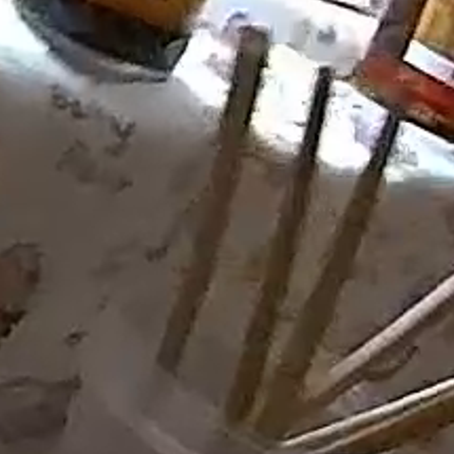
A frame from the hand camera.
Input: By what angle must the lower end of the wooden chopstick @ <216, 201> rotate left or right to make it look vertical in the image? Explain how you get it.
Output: Ends: lower <166, 372>; upper <256, 27>
Result: Turn it 15° right.
